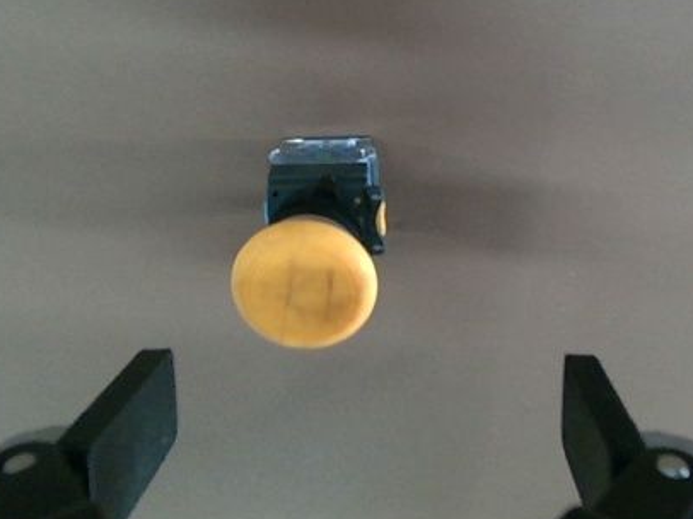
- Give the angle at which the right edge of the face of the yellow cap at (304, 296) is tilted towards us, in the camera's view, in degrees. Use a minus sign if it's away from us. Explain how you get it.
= Normal (right, down, forward): x=-0.04, y=0.46, z=-0.89
Result: 7
